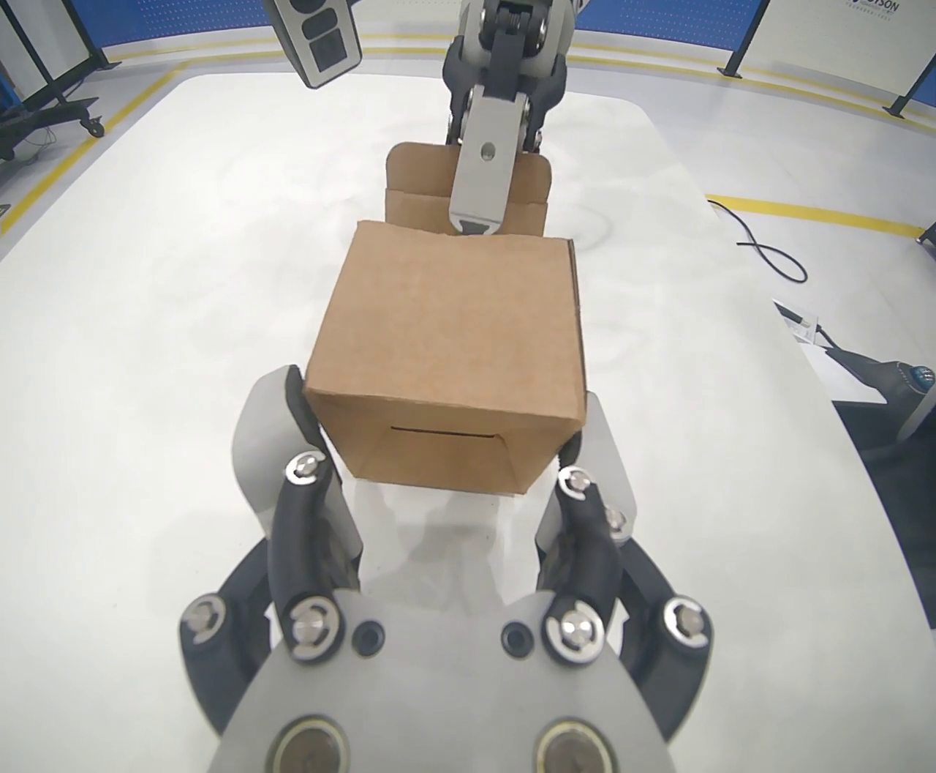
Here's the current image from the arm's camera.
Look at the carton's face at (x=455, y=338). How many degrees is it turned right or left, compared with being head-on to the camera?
Right by 7 degrees
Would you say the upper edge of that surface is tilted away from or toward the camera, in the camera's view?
Away
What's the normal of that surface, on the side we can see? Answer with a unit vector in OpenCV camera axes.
(0.12, -0.57, -0.81)
